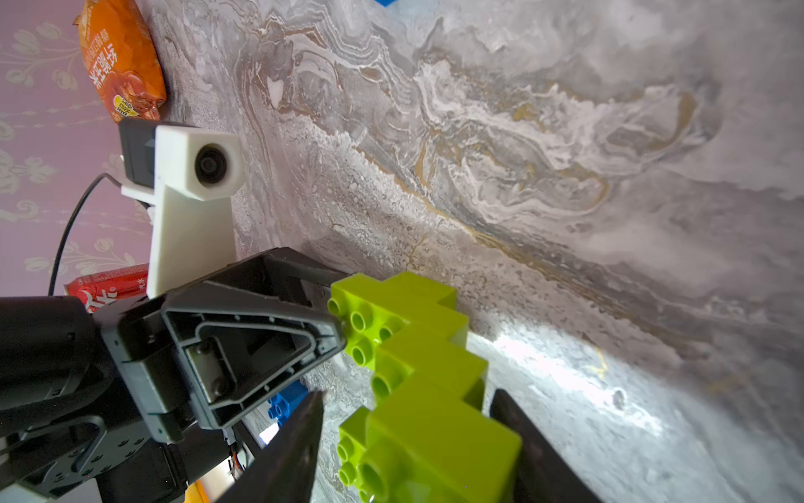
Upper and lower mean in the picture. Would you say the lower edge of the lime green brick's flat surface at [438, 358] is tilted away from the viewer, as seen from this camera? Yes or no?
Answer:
No.
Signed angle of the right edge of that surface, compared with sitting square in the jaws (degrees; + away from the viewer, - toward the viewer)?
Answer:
-1
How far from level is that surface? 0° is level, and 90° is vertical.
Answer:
81 degrees.
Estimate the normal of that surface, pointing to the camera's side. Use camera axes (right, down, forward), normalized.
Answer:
[-0.01, -0.89, -0.45]
